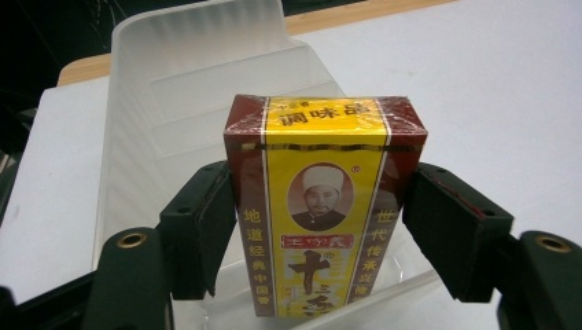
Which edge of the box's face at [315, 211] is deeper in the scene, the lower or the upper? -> The lower edge
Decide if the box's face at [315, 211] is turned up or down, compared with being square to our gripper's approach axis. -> Down
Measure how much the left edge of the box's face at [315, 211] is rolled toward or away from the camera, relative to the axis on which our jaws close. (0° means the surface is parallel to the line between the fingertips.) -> 0°
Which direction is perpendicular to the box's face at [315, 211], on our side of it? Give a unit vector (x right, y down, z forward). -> [0.01, 0.54, -0.84]
